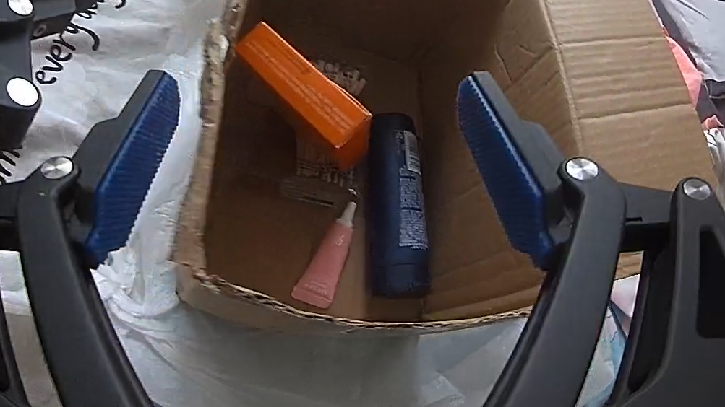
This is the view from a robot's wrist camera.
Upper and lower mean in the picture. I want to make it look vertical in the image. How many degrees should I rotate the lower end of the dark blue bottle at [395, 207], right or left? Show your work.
Ends: lower [402, 300]; upper [387, 113]
Result: turn it 5° left
